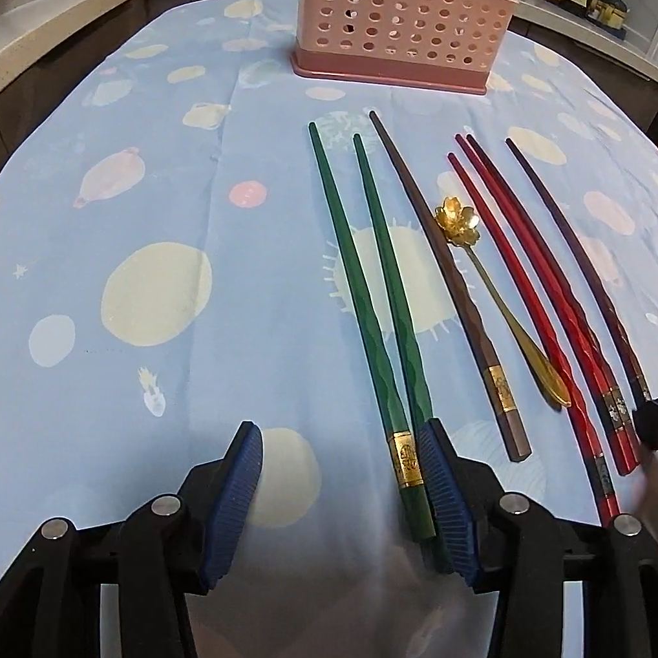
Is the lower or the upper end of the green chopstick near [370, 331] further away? Upper
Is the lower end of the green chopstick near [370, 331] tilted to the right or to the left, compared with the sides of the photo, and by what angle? 15° right
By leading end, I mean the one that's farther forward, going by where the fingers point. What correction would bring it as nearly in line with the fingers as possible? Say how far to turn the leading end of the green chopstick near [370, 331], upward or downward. Turn it 44° down
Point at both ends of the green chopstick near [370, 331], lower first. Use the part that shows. [424, 541] and [311, 122]
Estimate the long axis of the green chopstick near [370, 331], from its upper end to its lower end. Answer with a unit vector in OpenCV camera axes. x=0.18, y=0.85, z=-0.49
